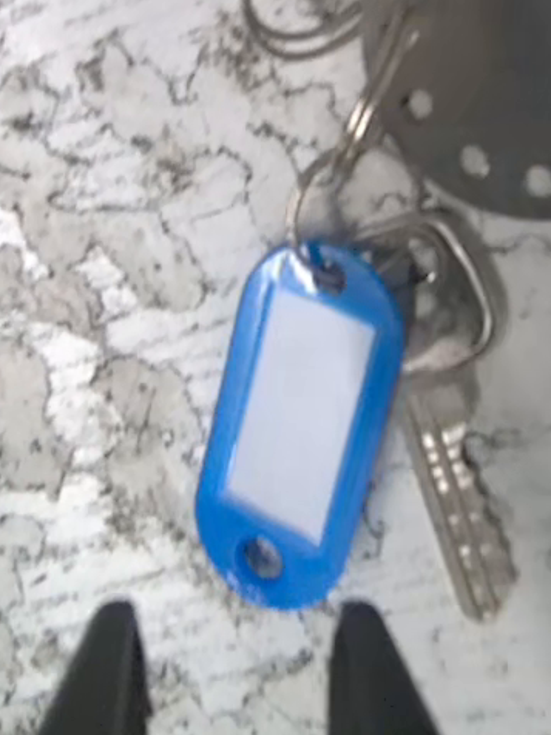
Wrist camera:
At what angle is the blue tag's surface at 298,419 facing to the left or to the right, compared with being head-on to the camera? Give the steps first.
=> Normal (right, down, forward): (-0.21, 0.37, -0.91)
Result: 12° to the left
